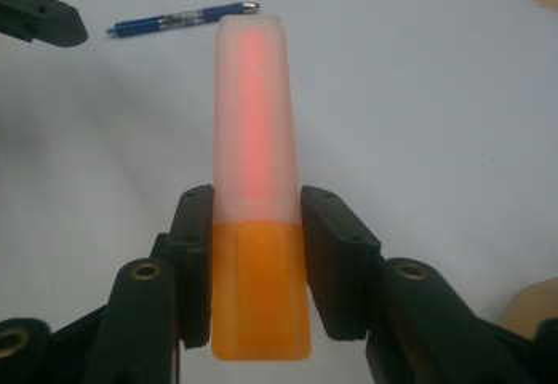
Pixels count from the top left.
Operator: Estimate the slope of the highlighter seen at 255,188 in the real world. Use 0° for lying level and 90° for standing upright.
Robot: 10°
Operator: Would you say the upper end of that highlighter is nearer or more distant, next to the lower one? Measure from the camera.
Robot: more distant
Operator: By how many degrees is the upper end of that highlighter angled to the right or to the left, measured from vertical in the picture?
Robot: 0°
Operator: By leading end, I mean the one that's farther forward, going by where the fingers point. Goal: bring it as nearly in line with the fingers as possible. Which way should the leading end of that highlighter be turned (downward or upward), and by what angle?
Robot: turn it 53° down
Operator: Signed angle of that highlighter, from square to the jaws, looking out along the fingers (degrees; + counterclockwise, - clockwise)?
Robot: -2
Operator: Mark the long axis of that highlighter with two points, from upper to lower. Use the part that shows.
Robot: 253,14 and 256,361
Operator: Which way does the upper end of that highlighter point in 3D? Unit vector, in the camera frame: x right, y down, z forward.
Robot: (-0.03, -0.94, 0.33)
